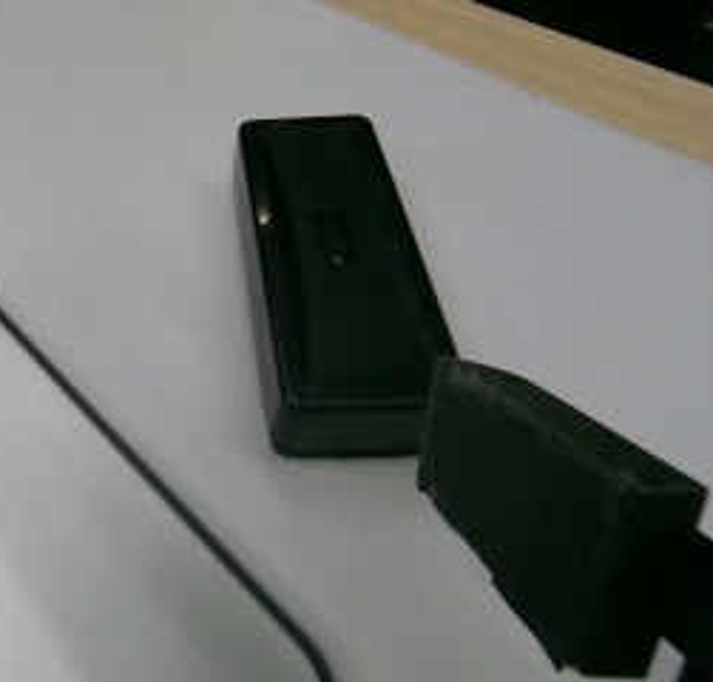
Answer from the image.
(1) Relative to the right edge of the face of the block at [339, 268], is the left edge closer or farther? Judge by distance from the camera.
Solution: Closer.
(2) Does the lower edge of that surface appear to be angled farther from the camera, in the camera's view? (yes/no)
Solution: No.
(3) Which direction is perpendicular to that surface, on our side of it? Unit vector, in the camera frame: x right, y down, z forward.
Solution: (0.21, -0.56, -0.80)
